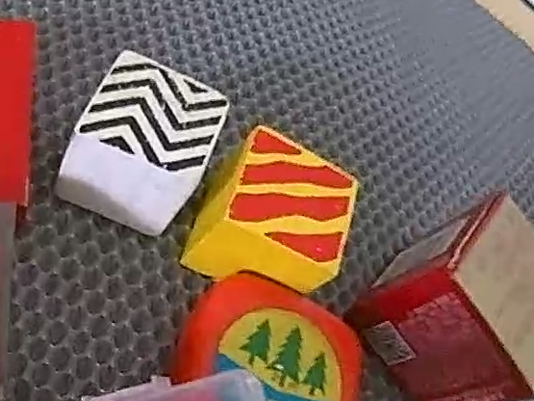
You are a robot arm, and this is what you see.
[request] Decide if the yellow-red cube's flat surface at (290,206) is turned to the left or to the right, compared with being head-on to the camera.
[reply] Right.
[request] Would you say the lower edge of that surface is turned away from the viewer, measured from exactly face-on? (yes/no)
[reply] No.
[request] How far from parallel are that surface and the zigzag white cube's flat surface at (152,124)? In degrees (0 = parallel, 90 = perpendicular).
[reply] 2 deg.
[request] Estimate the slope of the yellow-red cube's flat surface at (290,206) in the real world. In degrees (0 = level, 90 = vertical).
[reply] 5 deg.
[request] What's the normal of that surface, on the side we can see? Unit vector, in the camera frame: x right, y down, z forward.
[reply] (0.40, -0.37, -0.84)
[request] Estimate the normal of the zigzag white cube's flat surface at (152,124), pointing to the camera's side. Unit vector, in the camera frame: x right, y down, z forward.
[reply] (0.43, -0.35, -0.83)
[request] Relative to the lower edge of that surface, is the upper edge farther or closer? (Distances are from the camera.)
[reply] Farther.
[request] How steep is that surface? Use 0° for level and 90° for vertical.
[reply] 5 deg.
